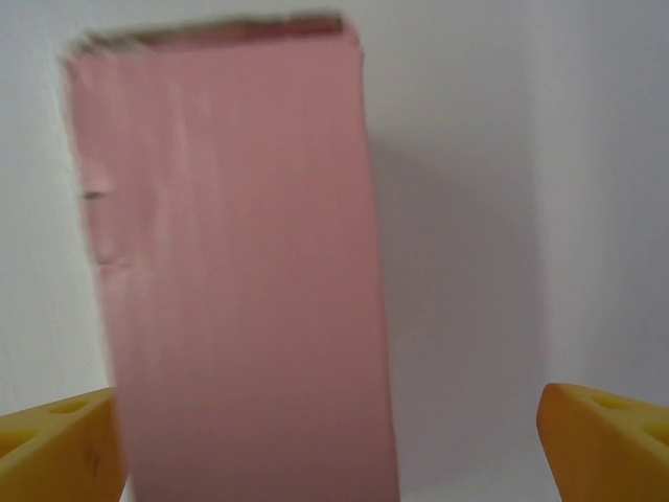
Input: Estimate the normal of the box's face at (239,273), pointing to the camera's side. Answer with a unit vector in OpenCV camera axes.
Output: (0.03, 0.11, -0.99)
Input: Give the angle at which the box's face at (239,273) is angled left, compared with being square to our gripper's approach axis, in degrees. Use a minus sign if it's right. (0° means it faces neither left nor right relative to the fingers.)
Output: -2
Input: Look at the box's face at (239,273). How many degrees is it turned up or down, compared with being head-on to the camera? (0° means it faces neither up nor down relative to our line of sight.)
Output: 10° down
